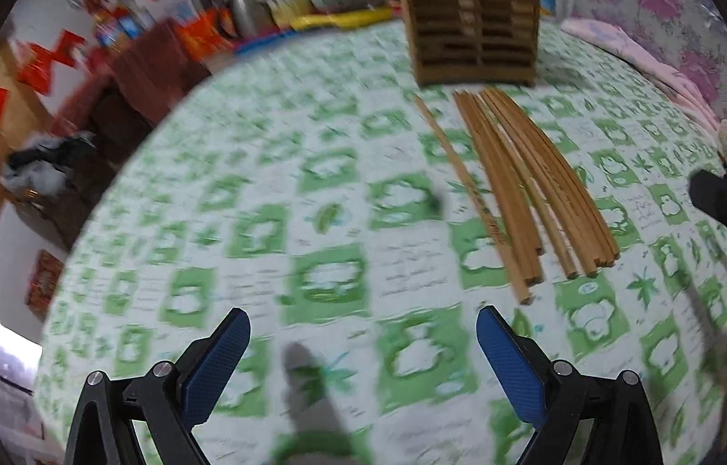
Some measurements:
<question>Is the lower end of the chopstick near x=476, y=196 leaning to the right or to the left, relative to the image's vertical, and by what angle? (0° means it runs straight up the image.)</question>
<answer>To the right by 29°</answer>
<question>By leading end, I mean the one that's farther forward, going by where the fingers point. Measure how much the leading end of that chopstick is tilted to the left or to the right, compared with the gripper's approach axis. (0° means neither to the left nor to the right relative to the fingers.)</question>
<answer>To the left by 9°</answer>
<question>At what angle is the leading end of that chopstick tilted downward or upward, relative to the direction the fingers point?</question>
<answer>Upward by 35°</answer>
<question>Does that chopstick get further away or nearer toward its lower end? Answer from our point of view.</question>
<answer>Nearer</answer>
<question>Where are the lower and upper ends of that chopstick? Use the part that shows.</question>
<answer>x=526, y=303 and x=413, y=96</answer>
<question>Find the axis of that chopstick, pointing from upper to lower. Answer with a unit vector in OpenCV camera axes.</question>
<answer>[0.13, 0.77, -0.63]</answer>
